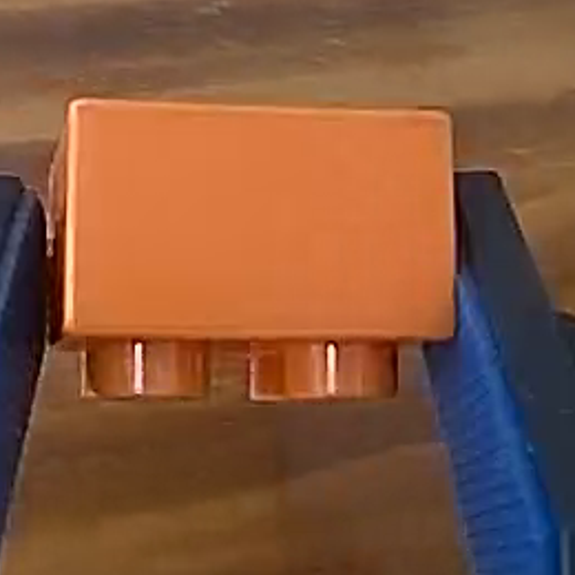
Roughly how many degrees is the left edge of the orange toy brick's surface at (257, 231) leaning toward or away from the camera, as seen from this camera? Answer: 10 degrees toward
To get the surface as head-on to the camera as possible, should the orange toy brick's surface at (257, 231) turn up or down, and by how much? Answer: Turn it 4 degrees down
